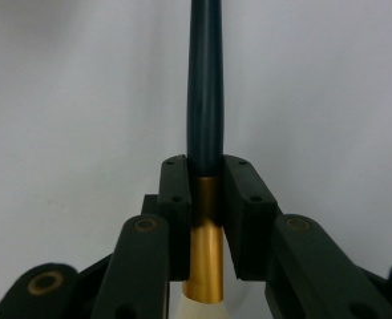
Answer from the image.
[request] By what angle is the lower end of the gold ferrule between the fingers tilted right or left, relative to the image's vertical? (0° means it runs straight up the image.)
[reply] 1 deg right
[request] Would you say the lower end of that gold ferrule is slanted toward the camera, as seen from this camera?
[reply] No
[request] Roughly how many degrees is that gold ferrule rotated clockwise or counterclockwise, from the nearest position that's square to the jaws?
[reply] 1 deg counterclockwise
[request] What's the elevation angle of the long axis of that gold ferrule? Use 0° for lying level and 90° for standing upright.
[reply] 2 deg
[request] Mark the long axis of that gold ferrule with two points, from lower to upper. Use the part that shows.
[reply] (208,303) and (206,177)
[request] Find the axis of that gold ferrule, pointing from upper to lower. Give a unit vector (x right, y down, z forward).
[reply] x=0.02, y=0.99, z=0.10
